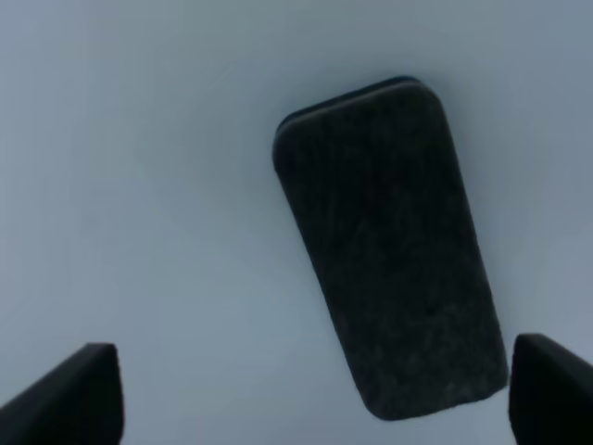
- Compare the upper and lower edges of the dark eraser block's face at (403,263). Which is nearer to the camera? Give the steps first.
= Normal (right, down, forward): x=-0.03, y=0.31, z=-0.95
Result: upper
